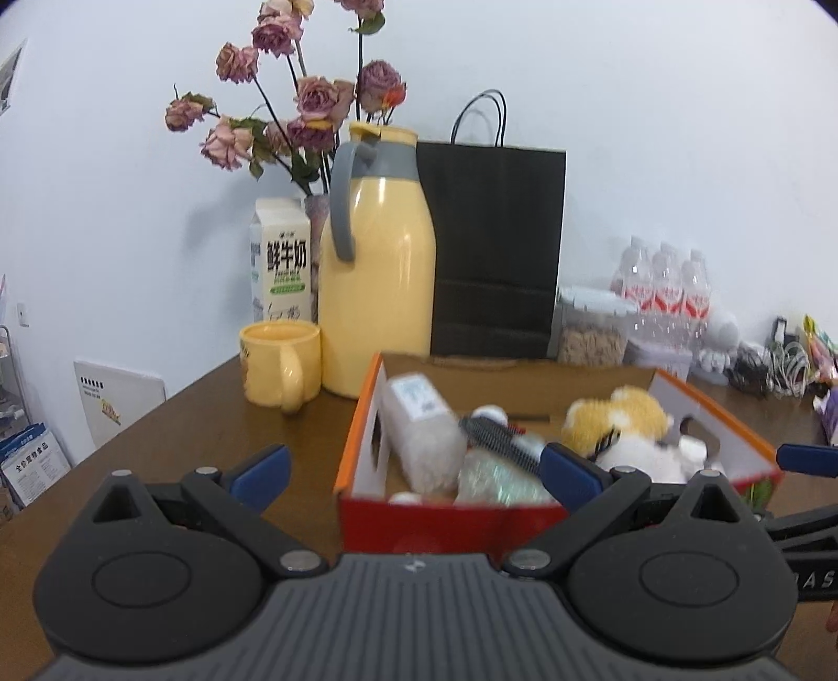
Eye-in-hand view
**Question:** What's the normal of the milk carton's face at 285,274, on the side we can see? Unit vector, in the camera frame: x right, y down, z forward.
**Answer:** x=0.59, y=0.23, z=-0.77

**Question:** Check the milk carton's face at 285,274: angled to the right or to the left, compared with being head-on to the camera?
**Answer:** right

